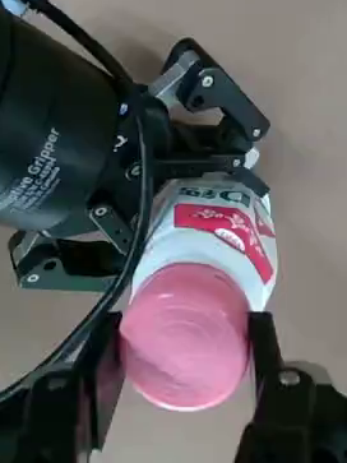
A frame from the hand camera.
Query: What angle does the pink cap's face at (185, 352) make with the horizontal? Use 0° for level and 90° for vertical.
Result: 12°
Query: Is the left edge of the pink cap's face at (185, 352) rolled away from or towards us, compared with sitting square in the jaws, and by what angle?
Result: 3° away from us
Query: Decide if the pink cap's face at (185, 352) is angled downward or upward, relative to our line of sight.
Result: downward
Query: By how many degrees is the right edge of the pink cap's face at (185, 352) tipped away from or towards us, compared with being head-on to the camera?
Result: 7° towards us
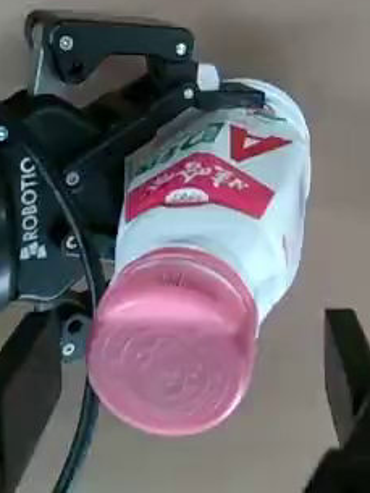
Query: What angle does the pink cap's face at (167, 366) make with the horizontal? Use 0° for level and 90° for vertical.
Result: 9°
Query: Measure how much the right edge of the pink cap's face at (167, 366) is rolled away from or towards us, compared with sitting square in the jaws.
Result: 5° towards us
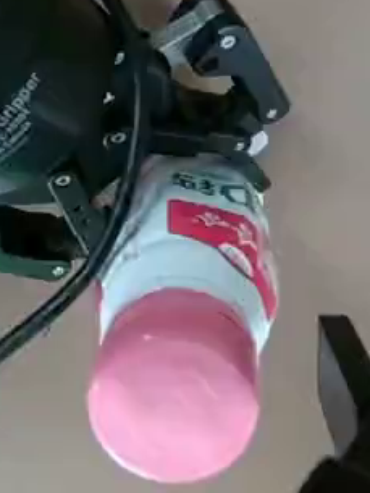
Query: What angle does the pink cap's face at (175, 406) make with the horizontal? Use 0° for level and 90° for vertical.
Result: 14°
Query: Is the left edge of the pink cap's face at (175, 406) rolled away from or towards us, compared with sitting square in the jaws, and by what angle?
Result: 5° towards us
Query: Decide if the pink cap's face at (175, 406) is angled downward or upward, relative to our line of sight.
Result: downward
